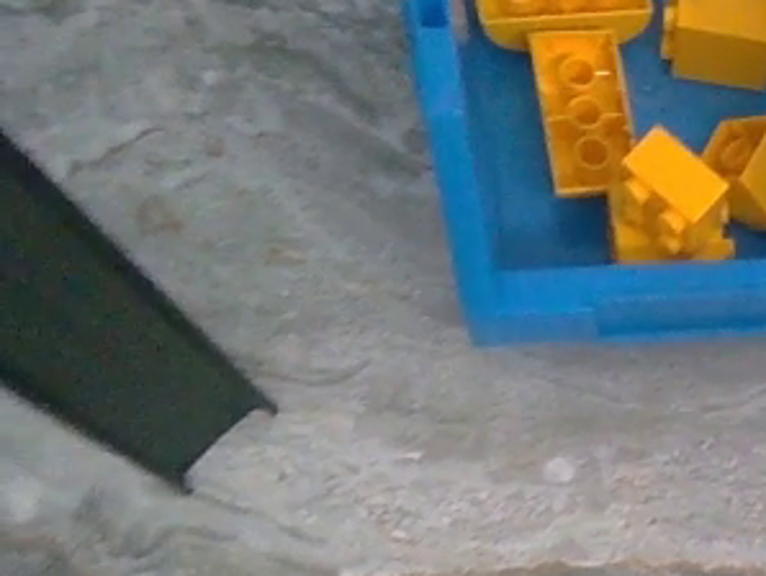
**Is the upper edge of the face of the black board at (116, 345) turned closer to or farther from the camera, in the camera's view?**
Closer.

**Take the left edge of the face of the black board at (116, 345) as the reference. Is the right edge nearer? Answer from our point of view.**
No.

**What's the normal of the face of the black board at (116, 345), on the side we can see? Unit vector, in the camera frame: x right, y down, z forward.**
x=0.68, y=0.64, z=-0.37

